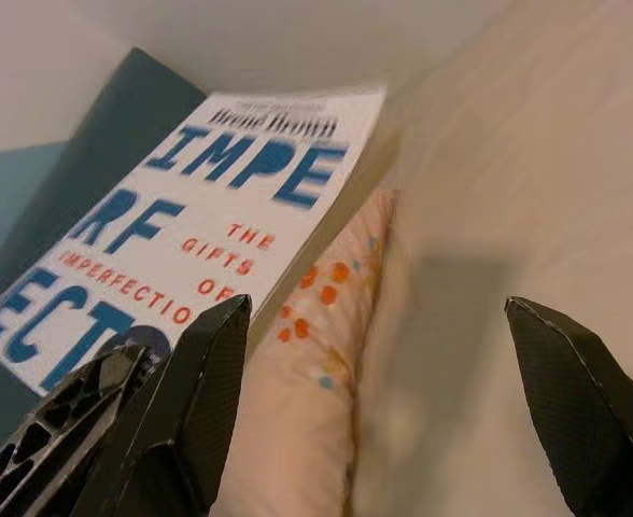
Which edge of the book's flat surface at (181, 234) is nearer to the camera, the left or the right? right
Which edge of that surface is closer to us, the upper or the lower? lower
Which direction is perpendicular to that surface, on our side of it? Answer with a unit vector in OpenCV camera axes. x=-0.31, y=-0.63, z=-0.71
